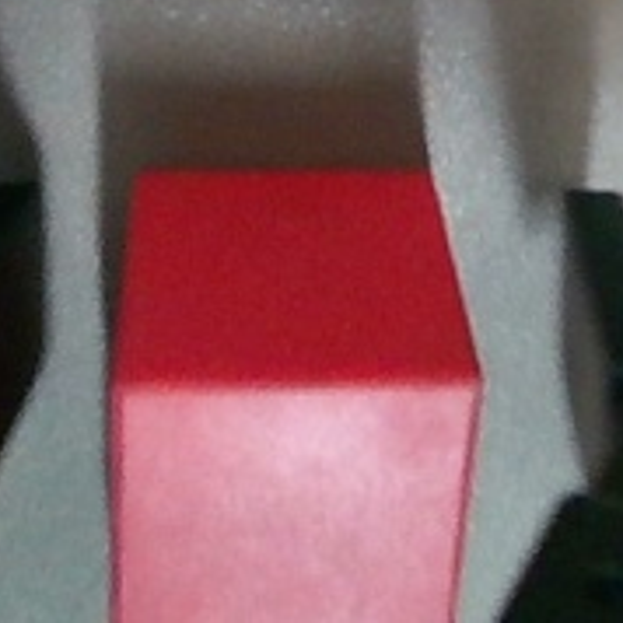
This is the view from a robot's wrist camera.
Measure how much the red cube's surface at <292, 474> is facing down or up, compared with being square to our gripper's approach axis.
Down by 9°.
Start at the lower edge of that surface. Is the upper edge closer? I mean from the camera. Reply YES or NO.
YES
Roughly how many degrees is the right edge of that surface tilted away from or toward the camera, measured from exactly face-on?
Away by 4°.
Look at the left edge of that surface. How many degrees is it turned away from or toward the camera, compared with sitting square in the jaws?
Toward by 6°.
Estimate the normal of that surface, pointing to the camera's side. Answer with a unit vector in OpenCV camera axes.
(0.06, 0.57, -0.82)
